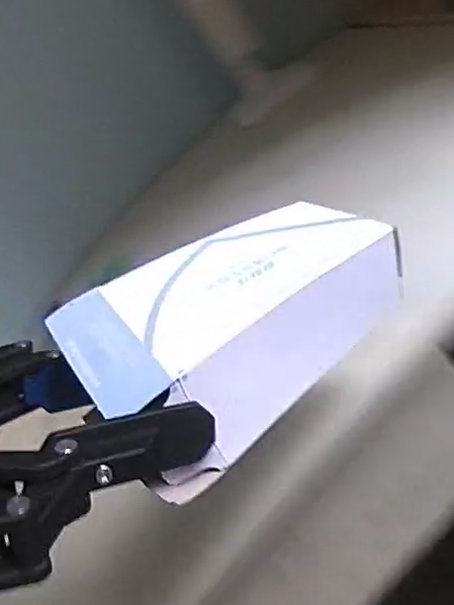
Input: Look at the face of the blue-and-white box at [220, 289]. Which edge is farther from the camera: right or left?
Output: the left edge
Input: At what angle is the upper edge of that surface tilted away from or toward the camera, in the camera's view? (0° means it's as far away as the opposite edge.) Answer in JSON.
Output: {"direction": "away", "degrees": 56}
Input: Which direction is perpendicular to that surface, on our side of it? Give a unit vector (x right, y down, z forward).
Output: [-0.20, -0.79, -0.57]
